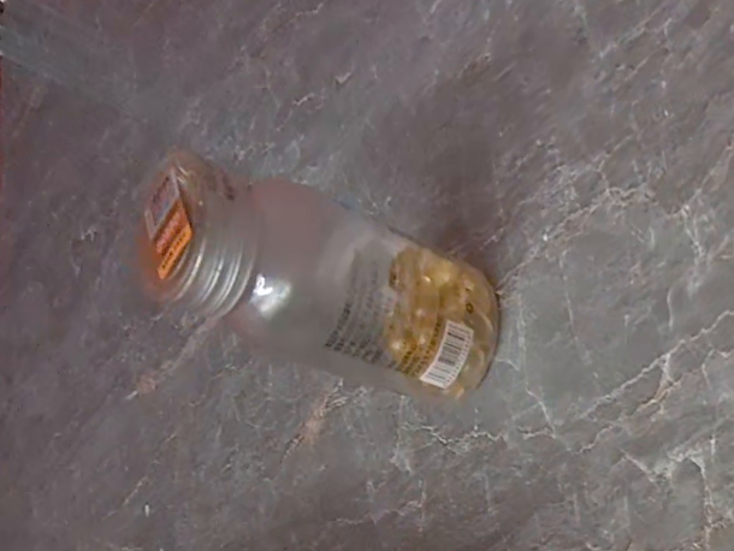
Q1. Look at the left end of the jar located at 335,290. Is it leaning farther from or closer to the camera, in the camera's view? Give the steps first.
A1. Ends: left 140,209; right 493,356
Axis, right to left (right, down, forward): x=-0.86, y=-0.32, z=-0.39
Result: closer

